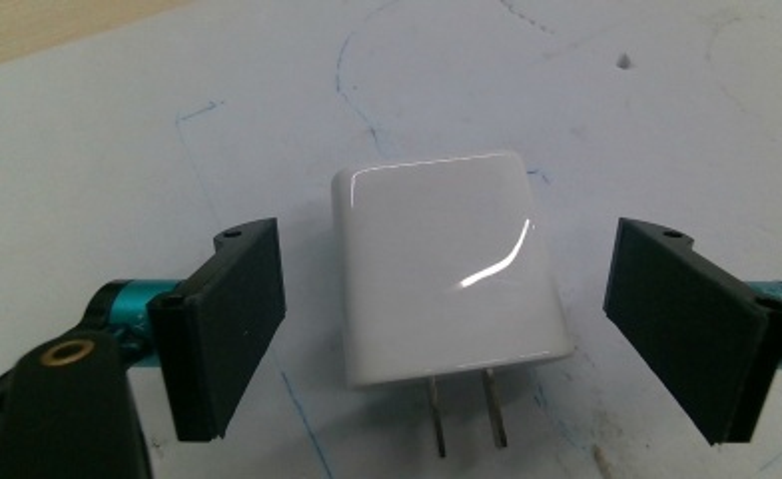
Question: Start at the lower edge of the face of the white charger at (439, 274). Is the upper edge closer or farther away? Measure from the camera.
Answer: Farther away

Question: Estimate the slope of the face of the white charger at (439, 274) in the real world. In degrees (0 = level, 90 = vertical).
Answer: 1°

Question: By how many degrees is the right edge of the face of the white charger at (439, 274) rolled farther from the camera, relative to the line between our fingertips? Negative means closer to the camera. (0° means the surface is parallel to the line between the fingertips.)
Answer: 0

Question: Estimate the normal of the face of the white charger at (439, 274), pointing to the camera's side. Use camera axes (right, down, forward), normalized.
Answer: [-0.03, -0.37, -0.93]

